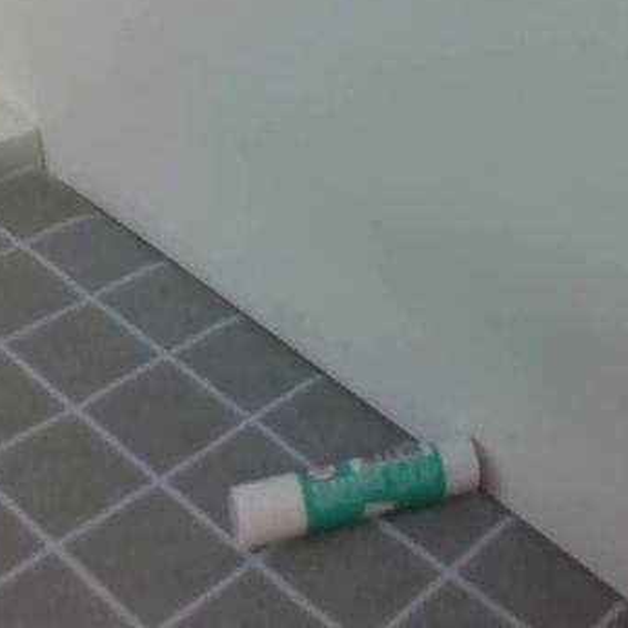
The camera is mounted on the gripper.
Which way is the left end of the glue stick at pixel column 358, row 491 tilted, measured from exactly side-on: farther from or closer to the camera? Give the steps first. Ends: left column 230, row 523; right column 480, row 461
Axis, right to left (right, down, forward): (-0.96, 0.16, -0.22)
Result: closer
